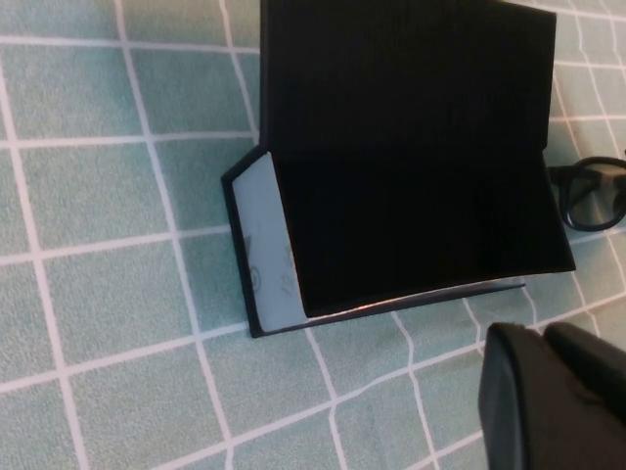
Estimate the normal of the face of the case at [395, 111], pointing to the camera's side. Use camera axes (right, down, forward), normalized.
[0.55, 0.08, -0.83]
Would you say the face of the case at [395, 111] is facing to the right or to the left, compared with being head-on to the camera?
To the right.
